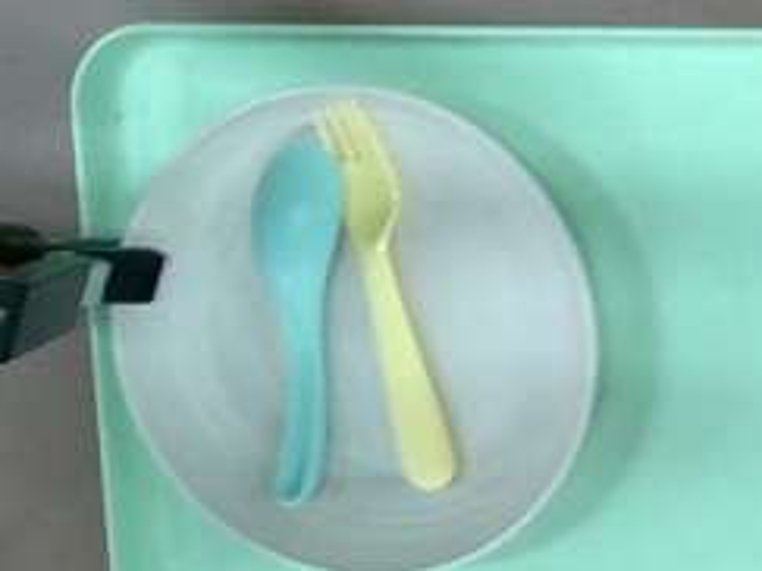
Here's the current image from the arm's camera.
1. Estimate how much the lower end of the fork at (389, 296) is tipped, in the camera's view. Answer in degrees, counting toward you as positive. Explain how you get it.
Ends: lower (430, 490); upper (348, 100)
Axis, upper to lower (right, down, forward): x=0.19, y=0.98, z=0.10
Result: -6
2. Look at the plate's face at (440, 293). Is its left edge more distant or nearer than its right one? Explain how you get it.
Normal (right, down, forward): x=-0.41, y=0.17, z=-0.90
Result: more distant
